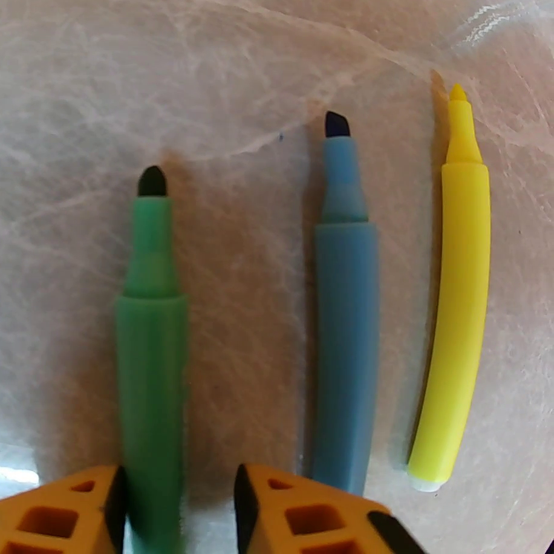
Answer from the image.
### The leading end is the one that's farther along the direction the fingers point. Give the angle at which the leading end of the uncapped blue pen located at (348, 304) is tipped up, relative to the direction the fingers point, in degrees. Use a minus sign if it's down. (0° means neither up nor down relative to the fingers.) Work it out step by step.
Ends: upper (330, 111); lower (336, 495)
Axis, lower to upper (right, down, forward): x=-0.05, y=-1.00, z=-0.06
Fingers: x=-0.23, y=-0.48, z=0.85
Result: 64

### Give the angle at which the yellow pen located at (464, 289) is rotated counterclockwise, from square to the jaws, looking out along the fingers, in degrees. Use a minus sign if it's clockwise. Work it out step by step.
Ends: upper (454, 84); lower (421, 490)
Axis, lower to upper (right, down, forward): x=0.06, y=-1.00, z=-0.05
Fingers: x=-0.23, y=-0.48, z=0.85
Result: -4

